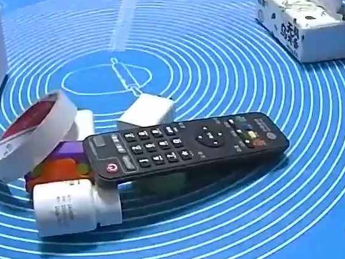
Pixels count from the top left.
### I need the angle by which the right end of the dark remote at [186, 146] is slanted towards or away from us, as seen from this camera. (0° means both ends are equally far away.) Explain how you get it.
Ends: right [286, 131]; left [86, 162]
Axis, left to right (right, down, forward): [0.89, -0.12, 0.43]
Result: 28 deg away.

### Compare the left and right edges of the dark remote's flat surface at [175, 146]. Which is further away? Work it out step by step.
Normal (right, down, forward): [0.18, -0.76, -0.62]
Result: Right.

